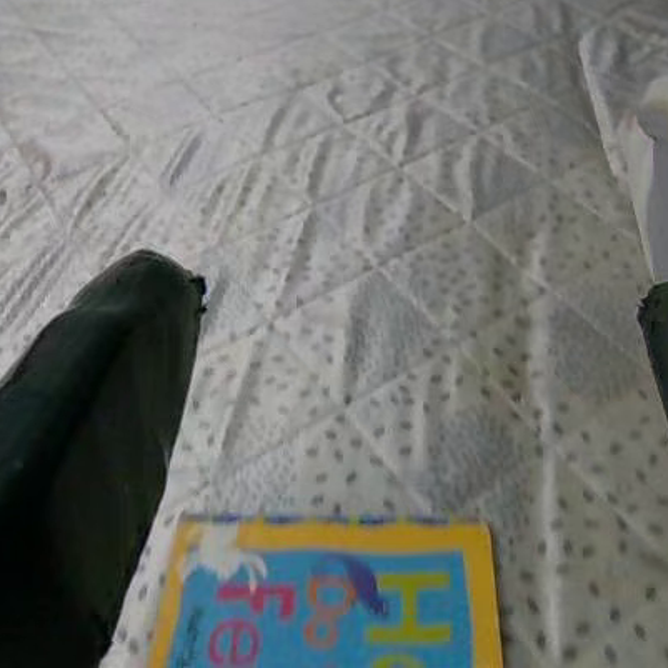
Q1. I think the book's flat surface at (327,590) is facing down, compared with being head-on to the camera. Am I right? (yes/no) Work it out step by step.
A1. Normal (right, down, forward): (-0.10, -0.62, -0.78)
Result: no

